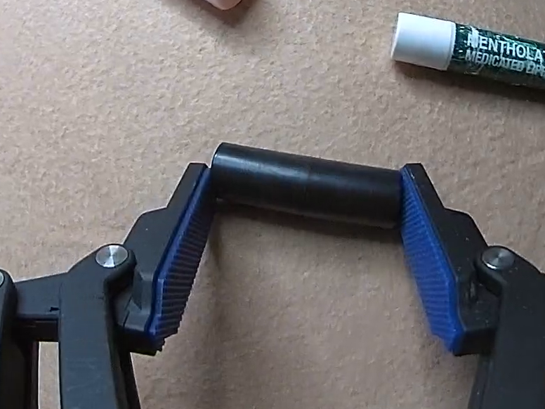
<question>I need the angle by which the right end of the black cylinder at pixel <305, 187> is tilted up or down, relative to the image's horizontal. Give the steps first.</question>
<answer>Ends: right <402, 202>; left <209, 168>
Result: 10° down</answer>
